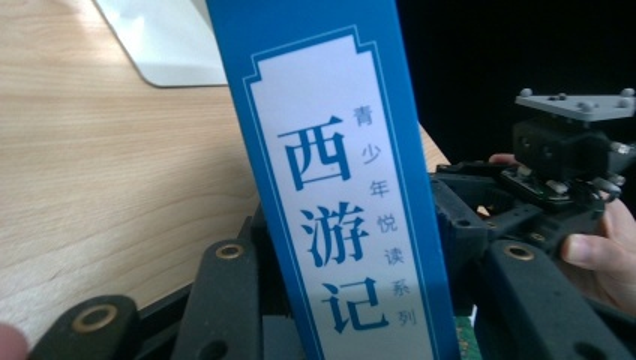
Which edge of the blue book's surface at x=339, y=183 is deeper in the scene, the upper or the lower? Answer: The lower edge.
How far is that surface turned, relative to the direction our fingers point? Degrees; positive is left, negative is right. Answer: 4
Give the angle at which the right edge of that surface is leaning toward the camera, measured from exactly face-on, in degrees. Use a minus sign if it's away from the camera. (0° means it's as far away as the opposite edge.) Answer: 0
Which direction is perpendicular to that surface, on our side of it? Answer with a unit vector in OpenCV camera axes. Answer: x=-0.07, y=0.23, z=-0.97
